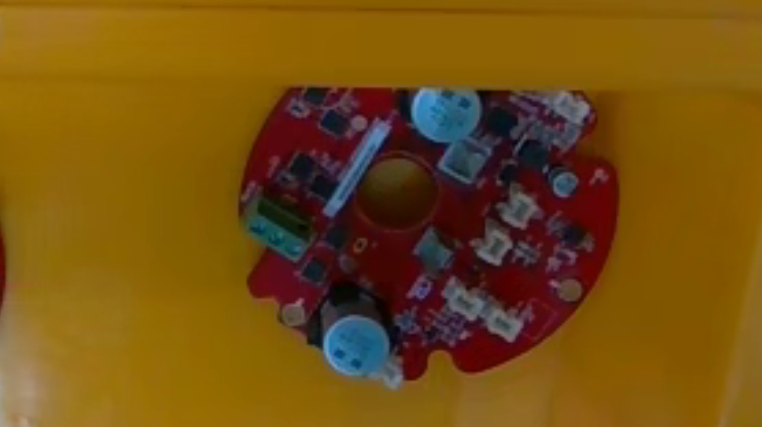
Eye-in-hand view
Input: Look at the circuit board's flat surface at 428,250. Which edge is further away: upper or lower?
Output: lower
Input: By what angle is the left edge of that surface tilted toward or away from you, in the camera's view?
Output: toward by 8 degrees
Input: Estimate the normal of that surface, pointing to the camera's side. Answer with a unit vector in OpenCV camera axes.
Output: [0.09, 0.37, -0.93]
